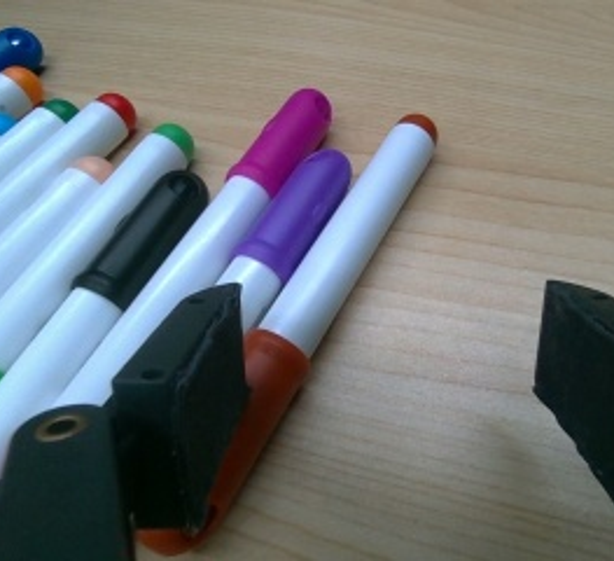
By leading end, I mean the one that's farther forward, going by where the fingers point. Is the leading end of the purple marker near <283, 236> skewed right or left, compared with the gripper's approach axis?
Right.
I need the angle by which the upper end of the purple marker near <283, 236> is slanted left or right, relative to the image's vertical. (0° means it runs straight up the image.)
34 degrees right.
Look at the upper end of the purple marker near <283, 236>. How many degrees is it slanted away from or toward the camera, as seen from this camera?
29 degrees away from the camera.
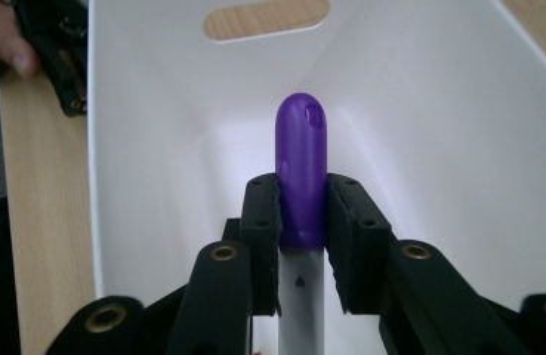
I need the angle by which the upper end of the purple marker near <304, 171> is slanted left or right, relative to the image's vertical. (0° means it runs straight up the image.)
2 degrees left.
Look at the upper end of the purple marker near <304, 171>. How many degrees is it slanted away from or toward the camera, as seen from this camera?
12 degrees away from the camera.
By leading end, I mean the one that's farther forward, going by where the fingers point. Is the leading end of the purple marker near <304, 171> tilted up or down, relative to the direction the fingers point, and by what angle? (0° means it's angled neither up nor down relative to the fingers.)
62 degrees up.
